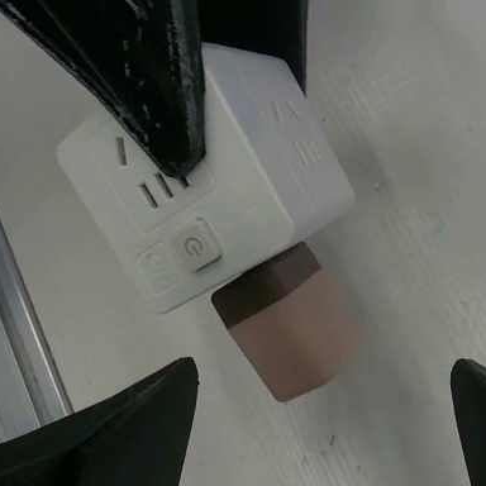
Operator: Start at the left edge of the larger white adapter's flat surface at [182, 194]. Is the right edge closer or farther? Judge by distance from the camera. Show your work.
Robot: Normal (right, down, forward): x=-0.43, y=0.20, z=-0.88
Result: Closer.
